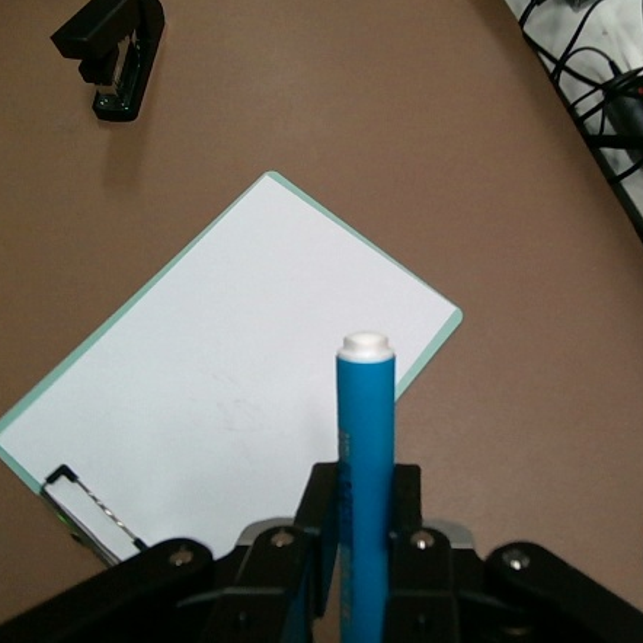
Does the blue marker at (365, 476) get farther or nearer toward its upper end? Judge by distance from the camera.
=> nearer
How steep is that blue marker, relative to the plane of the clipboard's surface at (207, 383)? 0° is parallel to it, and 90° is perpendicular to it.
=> 24°
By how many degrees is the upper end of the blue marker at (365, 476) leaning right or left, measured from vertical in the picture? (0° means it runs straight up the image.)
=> 2° right
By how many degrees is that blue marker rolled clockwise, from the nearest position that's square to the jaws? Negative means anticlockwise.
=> 3
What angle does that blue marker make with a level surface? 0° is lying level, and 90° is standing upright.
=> 24°
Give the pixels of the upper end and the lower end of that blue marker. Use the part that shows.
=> (370, 332) and (360, 642)
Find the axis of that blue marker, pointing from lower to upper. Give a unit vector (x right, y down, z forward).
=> (0.02, -1.00, -0.08)
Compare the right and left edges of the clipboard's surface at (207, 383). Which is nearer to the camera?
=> right
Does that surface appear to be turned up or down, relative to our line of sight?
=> up
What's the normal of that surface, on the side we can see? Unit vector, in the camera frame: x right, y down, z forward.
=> (-0.11, -0.34, -0.94)
